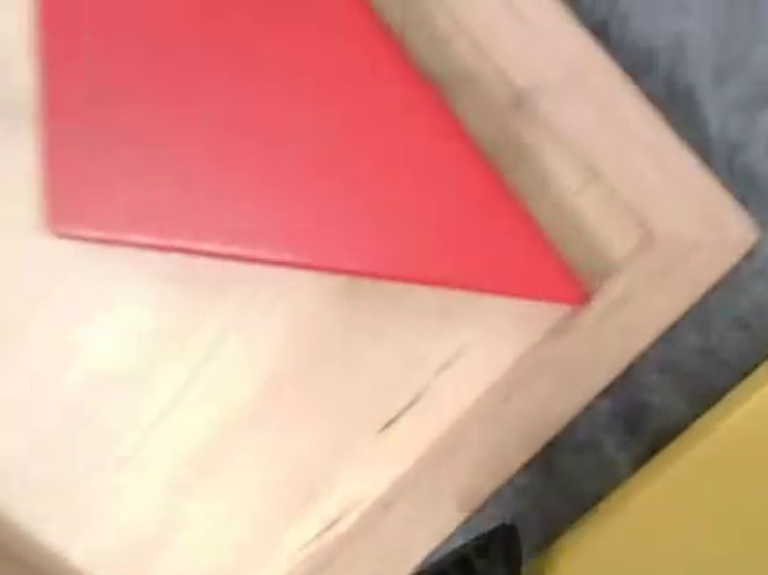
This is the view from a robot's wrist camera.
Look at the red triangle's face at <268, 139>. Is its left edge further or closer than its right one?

Further

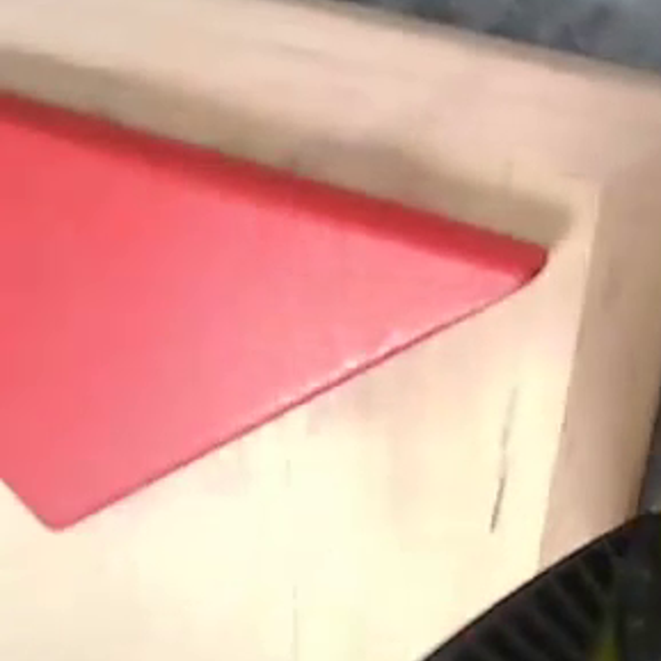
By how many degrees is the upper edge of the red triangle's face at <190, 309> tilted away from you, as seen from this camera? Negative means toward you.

-22

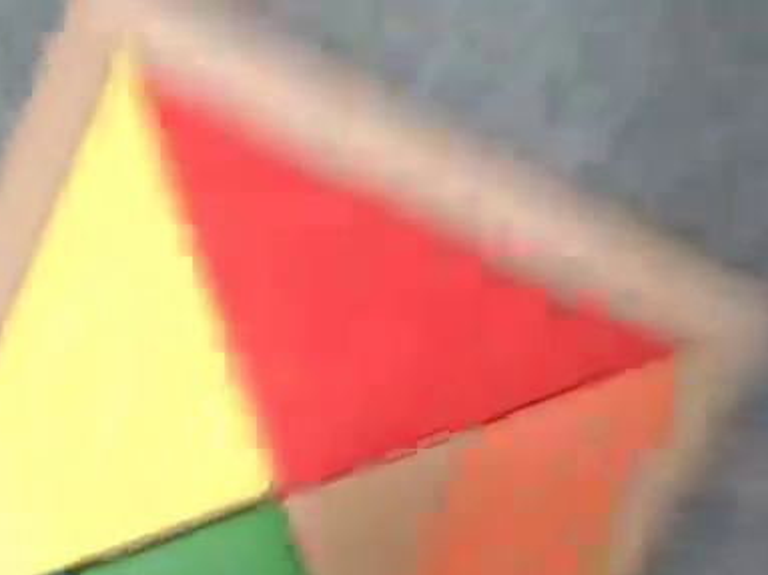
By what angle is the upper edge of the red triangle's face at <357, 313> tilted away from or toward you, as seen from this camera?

Away by 4°

